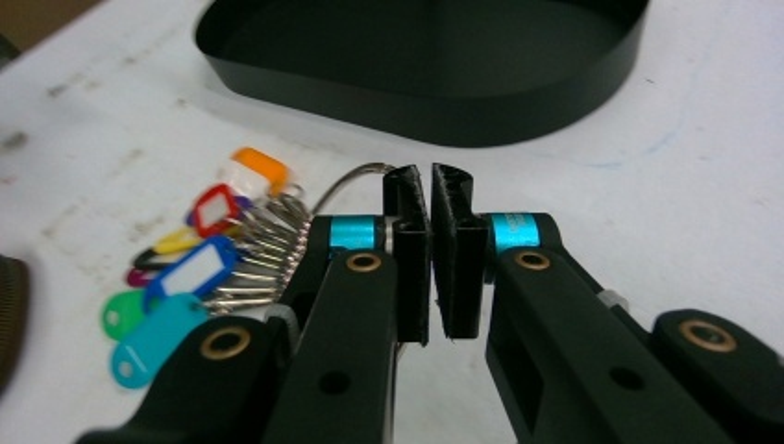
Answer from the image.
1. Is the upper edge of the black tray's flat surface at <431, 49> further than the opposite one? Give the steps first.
Normal (right, down, forward): x=-0.25, y=-0.56, z=-0.79
Result: Yes
